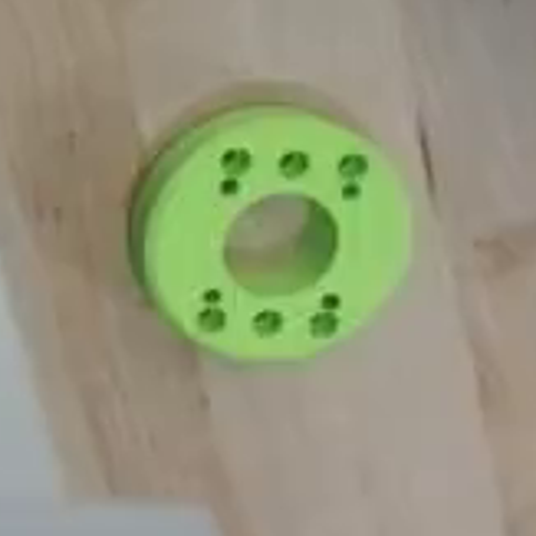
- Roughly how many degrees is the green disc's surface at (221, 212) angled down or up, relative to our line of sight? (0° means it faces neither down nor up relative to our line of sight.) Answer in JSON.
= {"direction": "down", "degrees": 21}
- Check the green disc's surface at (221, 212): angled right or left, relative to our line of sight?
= Right
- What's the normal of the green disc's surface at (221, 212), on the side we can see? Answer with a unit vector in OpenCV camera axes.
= x=0.42, y=0.36, z=-0.83
